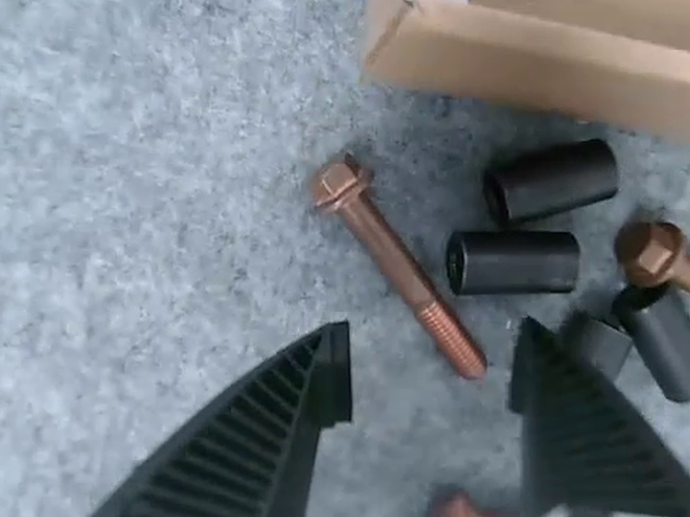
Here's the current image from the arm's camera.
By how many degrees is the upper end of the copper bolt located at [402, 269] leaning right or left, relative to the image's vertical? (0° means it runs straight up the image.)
37° left

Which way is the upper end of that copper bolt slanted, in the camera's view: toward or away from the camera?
toward the camera

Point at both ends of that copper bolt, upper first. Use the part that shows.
[324, 165] and [481, 376]

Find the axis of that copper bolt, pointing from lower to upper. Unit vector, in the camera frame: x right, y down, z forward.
[-0.59, -0.77, -0.24]

